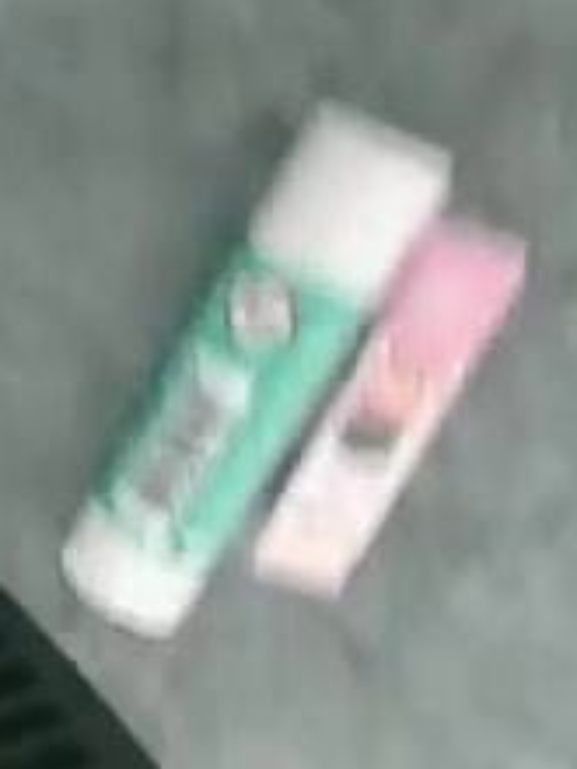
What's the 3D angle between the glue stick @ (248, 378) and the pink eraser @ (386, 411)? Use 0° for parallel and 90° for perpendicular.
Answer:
4 degrees.
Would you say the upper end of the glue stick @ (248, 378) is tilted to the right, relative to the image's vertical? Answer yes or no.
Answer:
Yes.
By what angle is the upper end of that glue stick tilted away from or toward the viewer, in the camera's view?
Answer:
Toward by 9 degrees.
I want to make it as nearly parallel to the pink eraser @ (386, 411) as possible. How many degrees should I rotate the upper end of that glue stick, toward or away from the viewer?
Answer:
Turn it toward the viewer by 3 degrees.
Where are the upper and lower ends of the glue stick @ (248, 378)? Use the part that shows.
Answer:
(395, 132) and (106, 616)
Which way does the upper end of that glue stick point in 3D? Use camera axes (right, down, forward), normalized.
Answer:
(0.49, -0.86, -0.14)
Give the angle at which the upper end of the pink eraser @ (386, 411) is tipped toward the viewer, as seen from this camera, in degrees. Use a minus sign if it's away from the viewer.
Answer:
11
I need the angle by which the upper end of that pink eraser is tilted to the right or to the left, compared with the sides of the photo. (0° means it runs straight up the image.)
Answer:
Right by 29 degrees.
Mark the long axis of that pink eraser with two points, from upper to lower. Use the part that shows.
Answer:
(490, 226) and (285, 590)
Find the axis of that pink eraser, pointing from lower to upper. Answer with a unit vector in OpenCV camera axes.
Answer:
(0.45, -0.87, -0.20)
